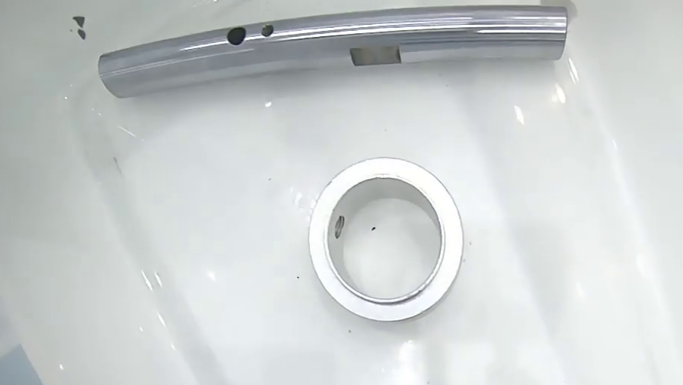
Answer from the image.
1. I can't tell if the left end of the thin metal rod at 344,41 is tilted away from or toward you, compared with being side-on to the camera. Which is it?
Away from me.
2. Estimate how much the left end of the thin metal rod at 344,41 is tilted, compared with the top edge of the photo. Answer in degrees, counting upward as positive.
-6
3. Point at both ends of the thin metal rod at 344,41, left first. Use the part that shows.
102,80 and 566,30
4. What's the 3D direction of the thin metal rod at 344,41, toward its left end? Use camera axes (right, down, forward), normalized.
(-0.97, 0.14, 0.21)
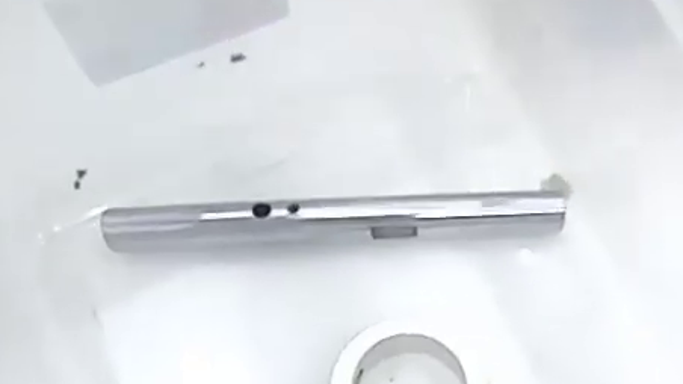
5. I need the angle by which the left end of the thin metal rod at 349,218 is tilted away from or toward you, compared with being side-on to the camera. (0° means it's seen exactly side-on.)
Away from me by 4 deg.
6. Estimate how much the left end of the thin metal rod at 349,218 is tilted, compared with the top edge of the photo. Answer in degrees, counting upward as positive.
-3
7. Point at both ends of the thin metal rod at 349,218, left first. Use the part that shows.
101,234 and 568,208
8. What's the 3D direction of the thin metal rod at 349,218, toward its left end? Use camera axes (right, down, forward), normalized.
(-0.99, 0.08, 0.08)
